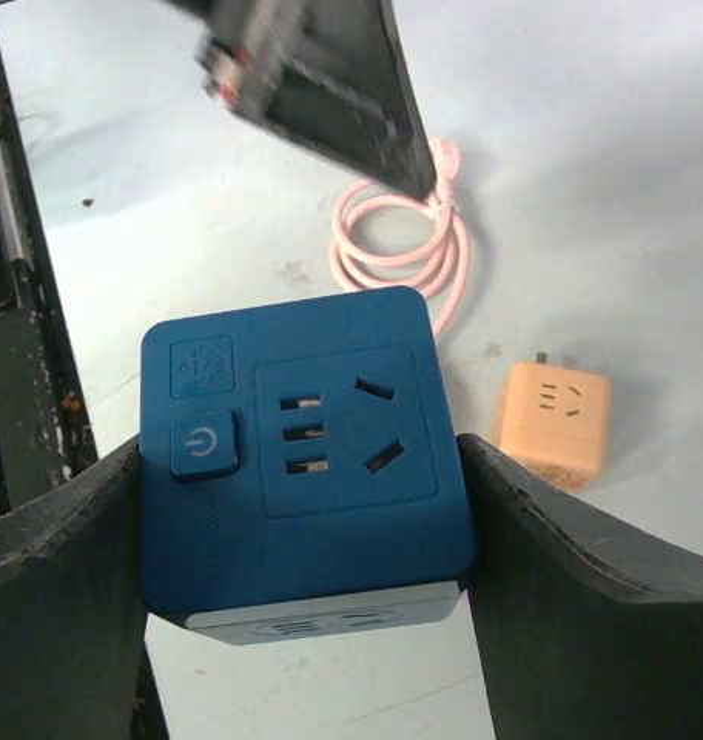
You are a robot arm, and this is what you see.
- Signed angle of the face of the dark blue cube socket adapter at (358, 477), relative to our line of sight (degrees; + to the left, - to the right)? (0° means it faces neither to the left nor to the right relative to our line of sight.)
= 2
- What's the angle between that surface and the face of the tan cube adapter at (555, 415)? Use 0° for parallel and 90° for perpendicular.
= 5 degrees.
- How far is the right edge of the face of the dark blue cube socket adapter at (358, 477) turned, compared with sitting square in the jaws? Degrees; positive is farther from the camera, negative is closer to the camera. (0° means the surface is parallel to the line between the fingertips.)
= -5
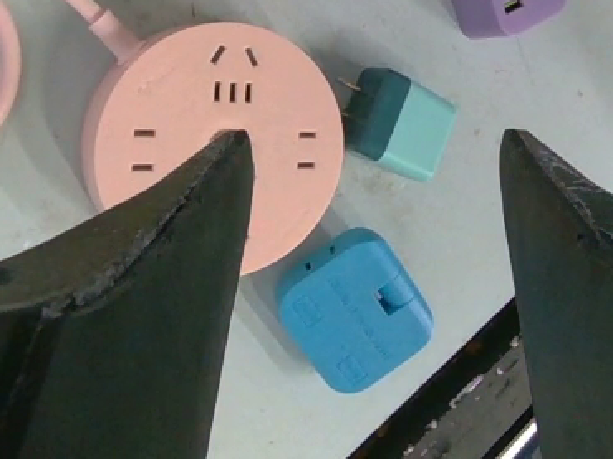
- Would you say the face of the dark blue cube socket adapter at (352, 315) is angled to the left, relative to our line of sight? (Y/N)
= N
